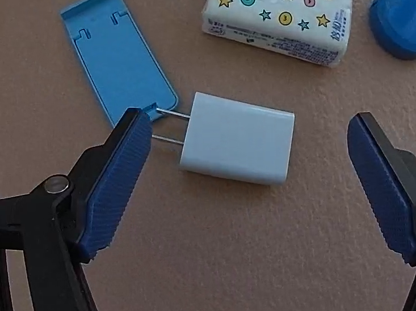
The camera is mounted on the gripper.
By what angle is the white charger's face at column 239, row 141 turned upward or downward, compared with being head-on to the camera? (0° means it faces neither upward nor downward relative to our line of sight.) 8° upward
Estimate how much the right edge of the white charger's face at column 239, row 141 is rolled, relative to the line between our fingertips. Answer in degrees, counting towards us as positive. -9
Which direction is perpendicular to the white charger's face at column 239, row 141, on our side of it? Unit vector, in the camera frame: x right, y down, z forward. (0.06, -0.09, -0.99)
